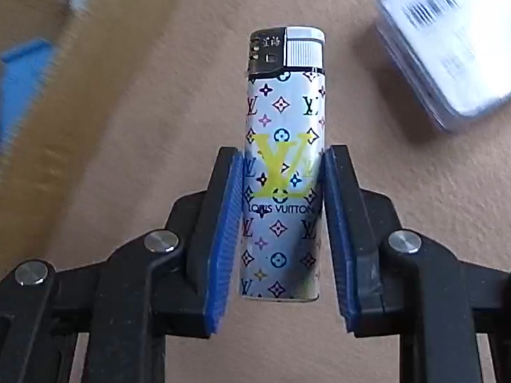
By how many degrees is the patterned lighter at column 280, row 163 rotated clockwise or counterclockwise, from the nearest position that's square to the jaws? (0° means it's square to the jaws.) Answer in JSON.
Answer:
{"direction": "none", "degrees": 0}
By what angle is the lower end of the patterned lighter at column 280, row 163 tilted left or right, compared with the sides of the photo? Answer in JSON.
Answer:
{"direction": "none", "degrees": 0}
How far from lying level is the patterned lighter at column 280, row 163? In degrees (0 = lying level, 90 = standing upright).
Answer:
4 degrees
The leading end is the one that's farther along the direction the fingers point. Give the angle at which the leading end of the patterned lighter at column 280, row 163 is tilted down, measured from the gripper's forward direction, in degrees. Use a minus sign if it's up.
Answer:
-55
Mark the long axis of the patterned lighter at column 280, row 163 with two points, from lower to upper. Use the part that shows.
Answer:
column 279, row 300 and column 280, row 26
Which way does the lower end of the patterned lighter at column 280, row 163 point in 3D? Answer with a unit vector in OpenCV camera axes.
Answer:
x=-0.01, y=1.00, z=-0.02
